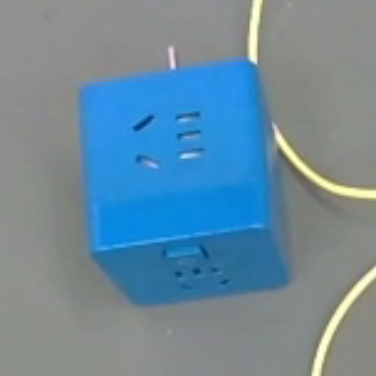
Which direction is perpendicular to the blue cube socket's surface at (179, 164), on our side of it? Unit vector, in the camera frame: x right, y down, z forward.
x=-0.22, y=-0.40, z=-0.89

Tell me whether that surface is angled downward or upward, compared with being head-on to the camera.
Up

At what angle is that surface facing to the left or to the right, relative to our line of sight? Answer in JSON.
{"direction": "left", "degrees": 15}

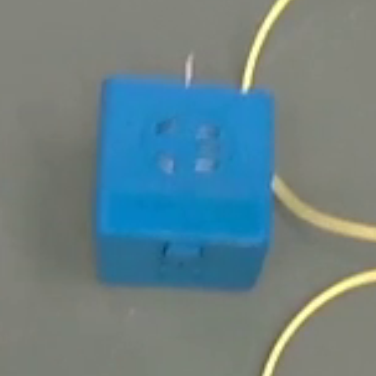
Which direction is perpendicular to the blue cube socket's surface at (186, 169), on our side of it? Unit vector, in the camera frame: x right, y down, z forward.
x=0.04, y=-0.38, z=-0.93

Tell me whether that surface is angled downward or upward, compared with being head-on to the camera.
Up

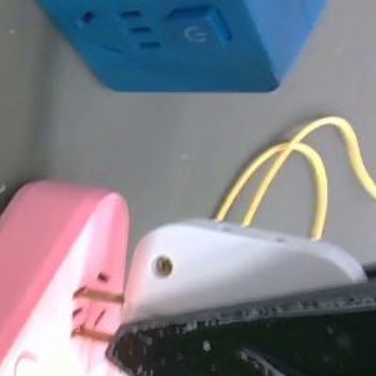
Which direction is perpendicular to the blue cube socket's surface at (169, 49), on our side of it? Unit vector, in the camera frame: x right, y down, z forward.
x=-0.41, y=0.84, z=-0.35

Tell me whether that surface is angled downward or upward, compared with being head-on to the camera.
Down

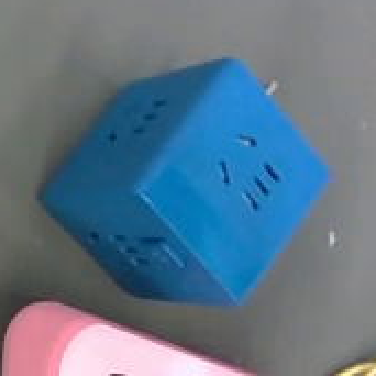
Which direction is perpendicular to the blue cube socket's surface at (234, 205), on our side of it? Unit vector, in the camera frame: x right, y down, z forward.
x=0.64, y=-0.05, z=-0.76

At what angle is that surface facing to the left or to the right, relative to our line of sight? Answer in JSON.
{"direction": "right", "degrees": 43}

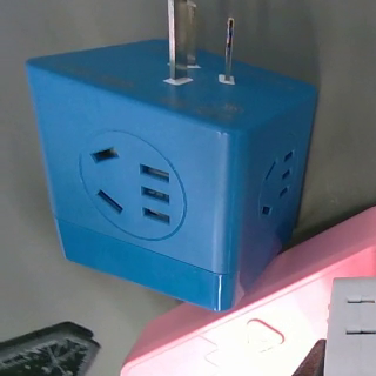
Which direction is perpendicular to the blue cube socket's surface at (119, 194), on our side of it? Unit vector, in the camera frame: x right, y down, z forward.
x=-0.52, y=0.37, z=-0.77

